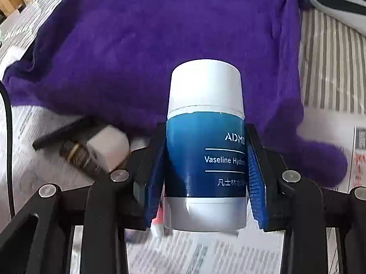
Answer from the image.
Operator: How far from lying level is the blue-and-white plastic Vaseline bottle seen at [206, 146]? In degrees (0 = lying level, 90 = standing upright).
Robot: 8°
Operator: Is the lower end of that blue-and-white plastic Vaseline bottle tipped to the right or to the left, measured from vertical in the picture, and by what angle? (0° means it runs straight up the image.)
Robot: 0°
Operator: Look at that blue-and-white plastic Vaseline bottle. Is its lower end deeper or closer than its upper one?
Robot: Closer
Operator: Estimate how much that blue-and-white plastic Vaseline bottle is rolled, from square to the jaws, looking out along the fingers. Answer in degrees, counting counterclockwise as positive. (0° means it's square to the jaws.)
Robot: 0
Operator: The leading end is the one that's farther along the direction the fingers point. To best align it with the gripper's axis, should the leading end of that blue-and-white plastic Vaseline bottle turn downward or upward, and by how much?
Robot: Turn it 46° downward
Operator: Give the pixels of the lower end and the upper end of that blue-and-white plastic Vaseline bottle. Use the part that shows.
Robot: [206, 232] and [205, 59]
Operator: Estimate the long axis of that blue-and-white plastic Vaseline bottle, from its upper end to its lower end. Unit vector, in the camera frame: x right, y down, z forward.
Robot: [-0.03, 0.97, -0.22]
